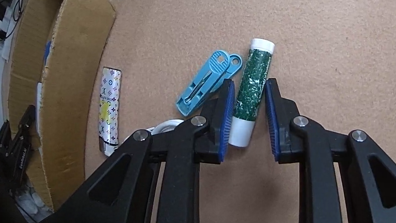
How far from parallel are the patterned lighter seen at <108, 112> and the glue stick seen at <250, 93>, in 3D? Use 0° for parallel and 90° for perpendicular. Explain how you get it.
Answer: Ends: upper <112, 68>; lower <109, 156>
Axis, lower to upper (right, down, forward): x=0.10, y=-0.99, z=-0.13
Other ends: upper <263, 39>; lower <236, 146>
Other axis, lower to upper: x=0.25, y=-0.95, z=-0.17
Result: 9°.
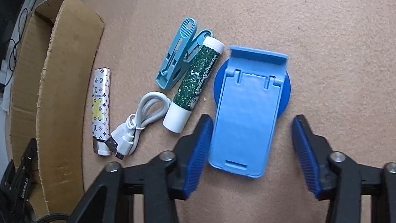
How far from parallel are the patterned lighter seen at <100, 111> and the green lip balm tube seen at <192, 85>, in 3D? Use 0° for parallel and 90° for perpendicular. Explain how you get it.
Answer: Ends: upper <103, 66>; lower <101, 156>
Axis, lower to upper (right, down, forward): x=-0.01, y=-1.00, z=0.06
Other ends: upper <217, 39>; lower <170, 131>
Other axis, lower to upper: x=0.44, y=-0.88, z=-0.15
Result: 29°.
